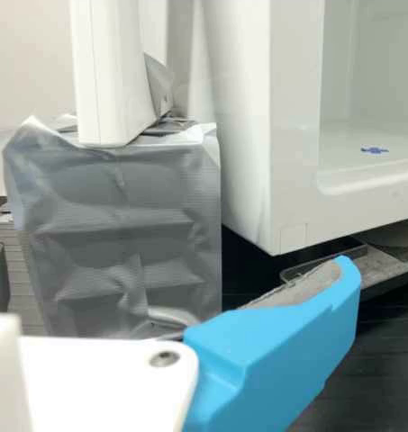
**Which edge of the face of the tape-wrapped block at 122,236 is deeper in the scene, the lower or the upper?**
Lower.

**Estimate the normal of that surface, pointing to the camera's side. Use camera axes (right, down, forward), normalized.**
(0.01, 0.34, -0.94)

